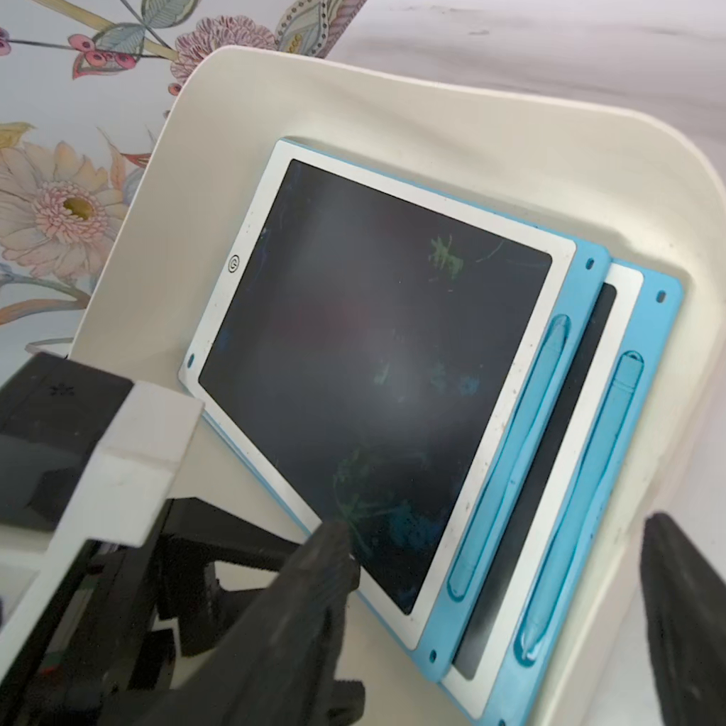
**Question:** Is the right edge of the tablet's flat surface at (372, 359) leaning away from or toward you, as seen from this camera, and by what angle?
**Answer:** 44 deg toward

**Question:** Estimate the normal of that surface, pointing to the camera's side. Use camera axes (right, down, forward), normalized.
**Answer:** (-0.70, -0.03, -0.71)

